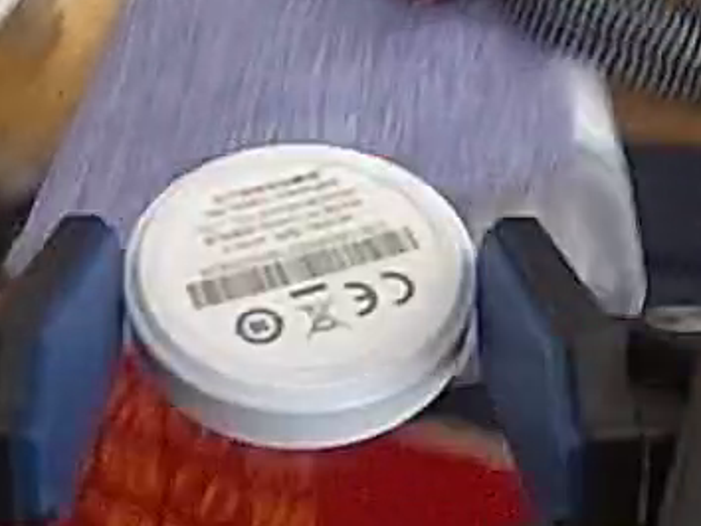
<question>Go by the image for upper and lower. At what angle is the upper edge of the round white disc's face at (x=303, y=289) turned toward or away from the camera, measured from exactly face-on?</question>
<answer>43° away from the camera</answer>
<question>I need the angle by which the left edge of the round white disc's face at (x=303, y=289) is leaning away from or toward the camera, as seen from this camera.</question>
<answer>6° away from the camera</answer>
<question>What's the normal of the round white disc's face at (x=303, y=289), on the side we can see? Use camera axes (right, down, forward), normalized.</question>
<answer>(-0.06, -0.70, -0.71)</answer>
